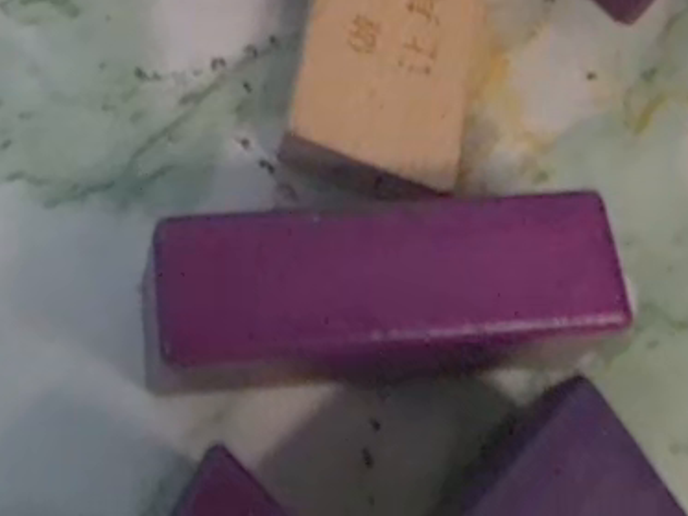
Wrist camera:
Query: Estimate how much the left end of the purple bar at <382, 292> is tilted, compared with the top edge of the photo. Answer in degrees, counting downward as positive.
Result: 3
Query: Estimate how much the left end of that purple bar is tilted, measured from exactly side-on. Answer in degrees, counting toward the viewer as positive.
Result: 10
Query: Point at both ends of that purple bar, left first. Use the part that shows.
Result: <150, 305> and <625, 278>
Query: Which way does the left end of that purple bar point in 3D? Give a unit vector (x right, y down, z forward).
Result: [-0.99, 0.08, -0.15]
